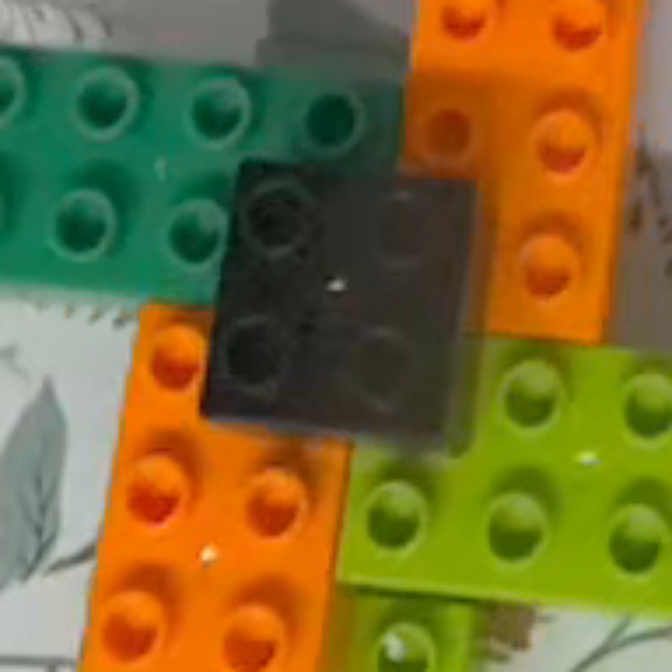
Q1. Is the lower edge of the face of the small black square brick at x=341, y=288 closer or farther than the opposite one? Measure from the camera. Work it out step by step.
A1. Normal (right, down, forward): [-0.15, -0.21, -0.97]
Result: Closer

